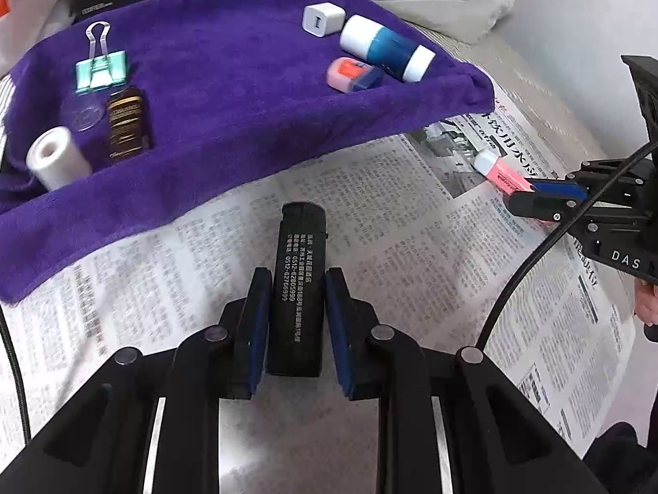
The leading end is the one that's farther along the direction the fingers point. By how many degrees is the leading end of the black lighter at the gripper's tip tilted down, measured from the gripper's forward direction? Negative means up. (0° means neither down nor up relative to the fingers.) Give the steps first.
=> Ends: upper (304,202); lower (291,376)
Axis, lower to upper (right, down, forward): x=0.03, y=-0.93, z=0.36
Fingers: x=-0.11, y=-0.41, z=0.91
Result: -45
